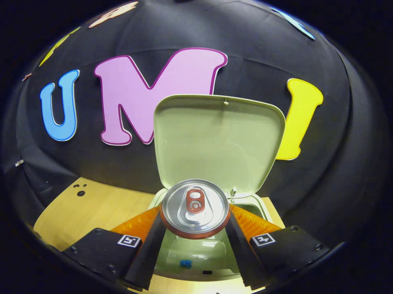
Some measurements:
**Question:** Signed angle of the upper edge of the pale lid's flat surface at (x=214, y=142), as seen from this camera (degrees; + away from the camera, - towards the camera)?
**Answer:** -21

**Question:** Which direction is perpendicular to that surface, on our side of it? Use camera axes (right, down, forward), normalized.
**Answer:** [-0.06, 0.40, -0.92]

